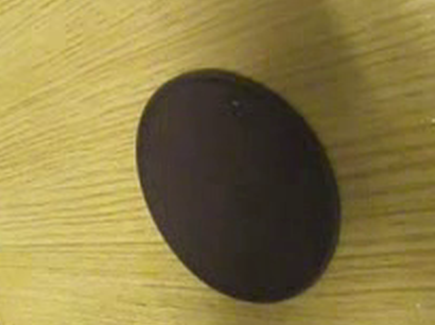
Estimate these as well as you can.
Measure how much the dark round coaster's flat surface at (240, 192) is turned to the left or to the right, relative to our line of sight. 36° left.
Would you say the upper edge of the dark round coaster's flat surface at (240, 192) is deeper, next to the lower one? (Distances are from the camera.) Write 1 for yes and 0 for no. 0
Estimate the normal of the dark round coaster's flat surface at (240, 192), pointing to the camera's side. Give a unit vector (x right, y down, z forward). (-0.59, 0.28, -0.76)
